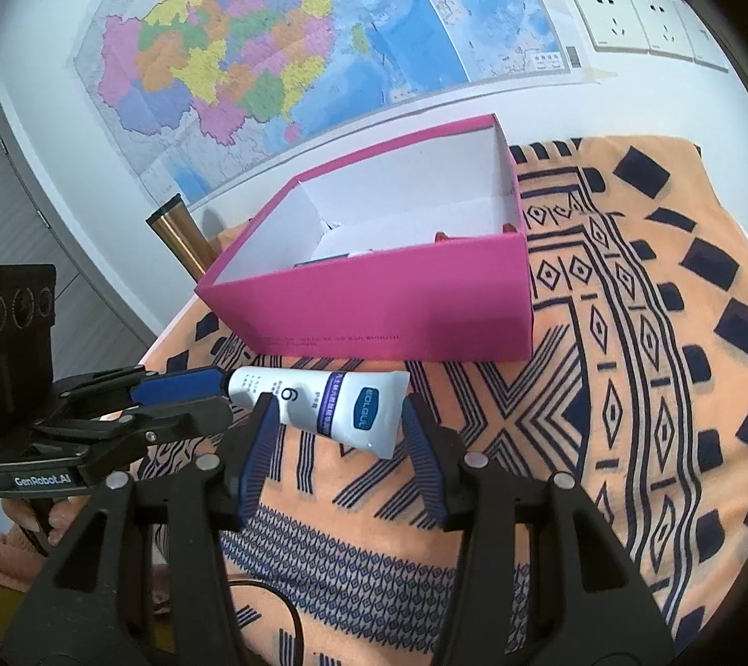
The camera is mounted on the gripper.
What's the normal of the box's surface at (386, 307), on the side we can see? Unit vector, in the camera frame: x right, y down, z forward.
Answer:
(-0.29, 0.78, -0.55)
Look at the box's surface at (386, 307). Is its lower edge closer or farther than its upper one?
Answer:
farther
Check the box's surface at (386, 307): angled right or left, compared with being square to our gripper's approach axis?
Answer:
left
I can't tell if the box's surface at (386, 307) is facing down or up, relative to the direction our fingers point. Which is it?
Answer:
down
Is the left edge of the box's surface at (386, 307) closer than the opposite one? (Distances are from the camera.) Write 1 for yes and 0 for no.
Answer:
0
